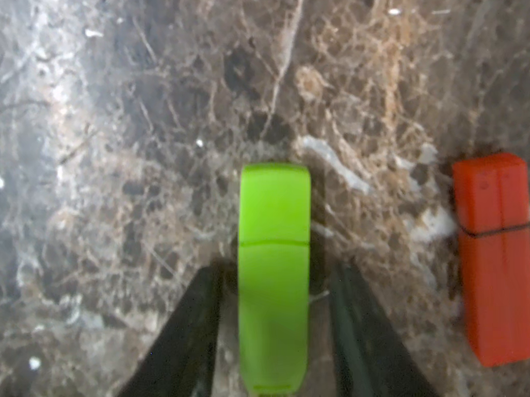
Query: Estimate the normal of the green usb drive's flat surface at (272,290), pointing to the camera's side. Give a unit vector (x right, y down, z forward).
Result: [-0.02, 0.38, -0.92]
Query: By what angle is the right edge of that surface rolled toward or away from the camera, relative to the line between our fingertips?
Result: away from the camera by 1°
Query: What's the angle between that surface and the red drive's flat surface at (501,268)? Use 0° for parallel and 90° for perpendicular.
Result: 2°
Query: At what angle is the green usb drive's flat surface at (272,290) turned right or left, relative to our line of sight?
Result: 0°
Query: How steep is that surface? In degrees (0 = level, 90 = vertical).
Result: 3°
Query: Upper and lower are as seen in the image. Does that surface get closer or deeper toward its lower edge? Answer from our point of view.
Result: deeper
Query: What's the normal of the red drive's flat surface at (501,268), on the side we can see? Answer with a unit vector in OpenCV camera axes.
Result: [-0.02, 0.42, -0.91]
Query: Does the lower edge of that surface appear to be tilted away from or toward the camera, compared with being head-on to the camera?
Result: away from the camera
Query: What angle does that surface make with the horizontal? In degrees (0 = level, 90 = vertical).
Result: 2°
